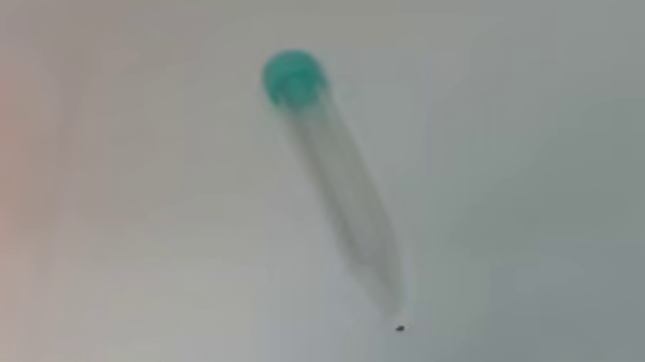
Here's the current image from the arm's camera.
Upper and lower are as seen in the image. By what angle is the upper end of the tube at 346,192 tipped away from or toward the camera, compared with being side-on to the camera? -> 44 degrees away
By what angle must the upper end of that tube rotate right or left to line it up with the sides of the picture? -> turn it 25 degrees right
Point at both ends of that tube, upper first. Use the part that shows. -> 282,51 and 407,326
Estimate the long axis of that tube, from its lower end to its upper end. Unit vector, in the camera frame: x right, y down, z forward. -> x=-0.28, y=-0.67, z=0.69
